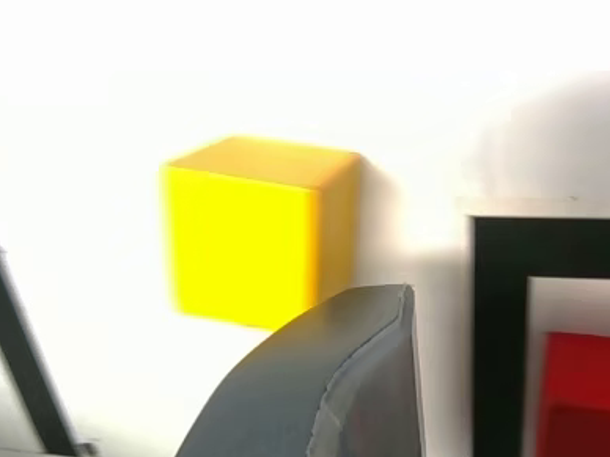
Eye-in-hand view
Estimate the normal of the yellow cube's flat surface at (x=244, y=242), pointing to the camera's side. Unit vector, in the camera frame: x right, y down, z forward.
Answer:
x=-0.33, y=0.32, z=-0.89
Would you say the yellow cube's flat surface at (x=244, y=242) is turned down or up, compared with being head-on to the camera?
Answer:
down
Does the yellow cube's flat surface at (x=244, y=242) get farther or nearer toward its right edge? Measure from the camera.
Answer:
nearer
